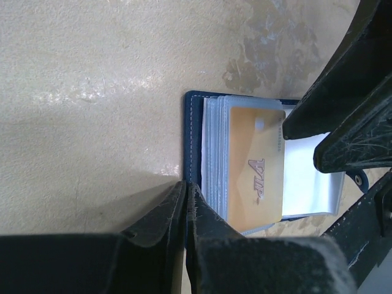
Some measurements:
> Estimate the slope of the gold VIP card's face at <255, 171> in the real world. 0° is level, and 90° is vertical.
7 deg
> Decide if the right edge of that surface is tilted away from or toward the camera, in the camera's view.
away from the camera
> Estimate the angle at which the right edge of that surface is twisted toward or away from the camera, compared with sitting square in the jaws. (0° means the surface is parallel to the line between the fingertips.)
away from the camera by 26 deg
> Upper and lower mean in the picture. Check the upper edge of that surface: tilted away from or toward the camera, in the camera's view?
toward the camera
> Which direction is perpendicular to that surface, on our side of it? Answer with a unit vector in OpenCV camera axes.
(0.44, 0.07, -0.90)
